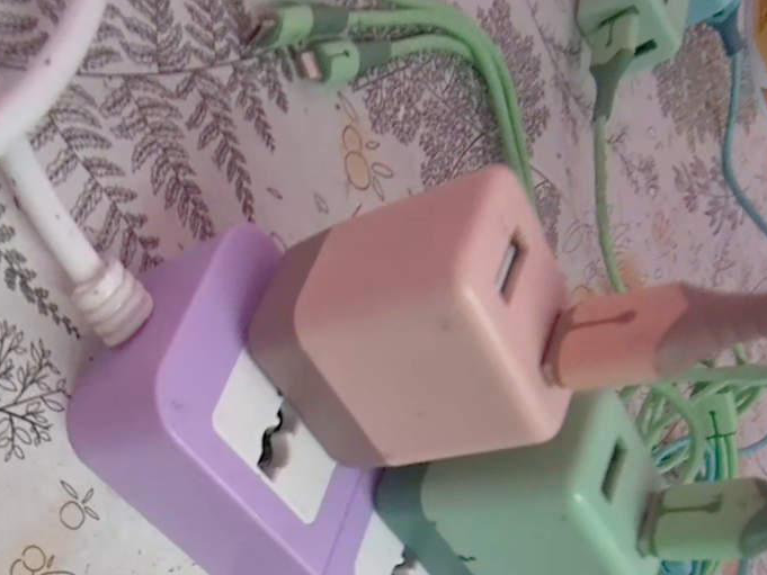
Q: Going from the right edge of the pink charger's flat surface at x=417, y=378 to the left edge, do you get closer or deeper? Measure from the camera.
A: deeper
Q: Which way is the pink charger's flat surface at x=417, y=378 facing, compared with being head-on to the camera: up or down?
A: down
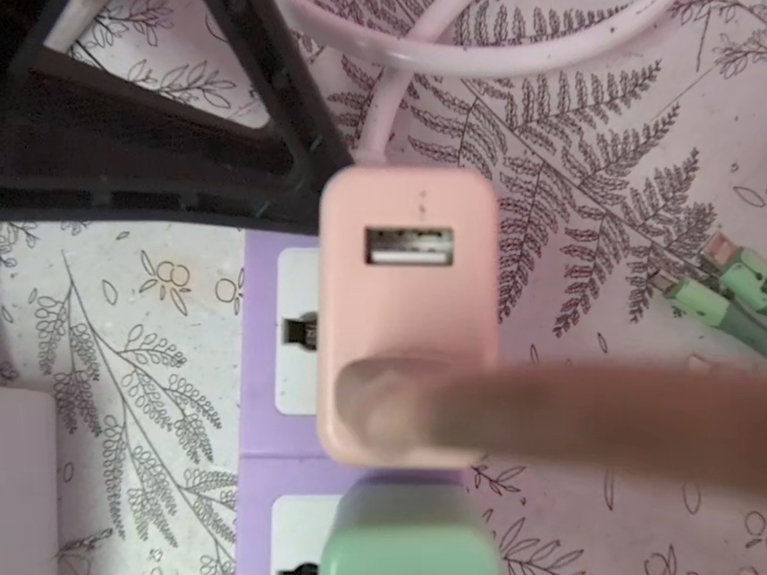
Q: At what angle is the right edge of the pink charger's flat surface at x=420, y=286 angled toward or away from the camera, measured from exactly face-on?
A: away from the camera by 3 deg
